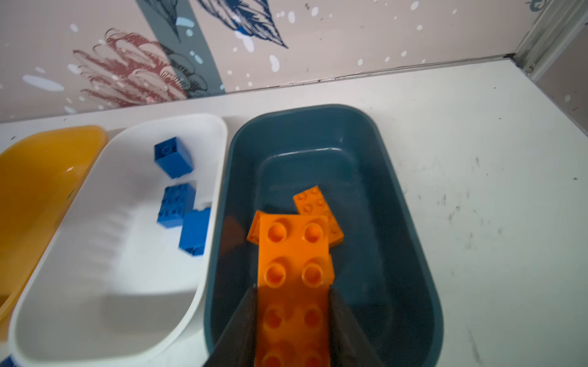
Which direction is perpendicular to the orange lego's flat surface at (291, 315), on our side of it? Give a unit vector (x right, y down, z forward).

(0.01, -0.42, -0.91)

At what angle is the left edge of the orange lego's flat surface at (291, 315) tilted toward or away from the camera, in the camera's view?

0 degrees

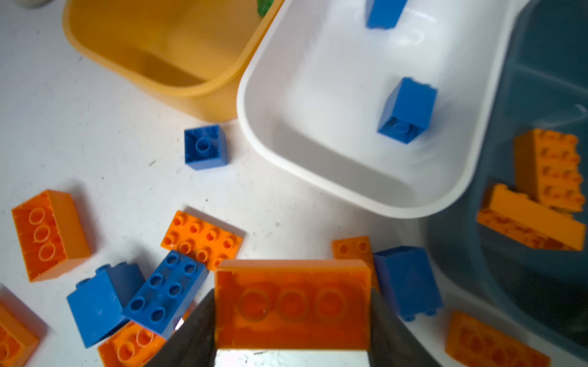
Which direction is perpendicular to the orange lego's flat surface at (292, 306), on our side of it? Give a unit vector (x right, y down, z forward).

(0.00, -0.01, -1.00)

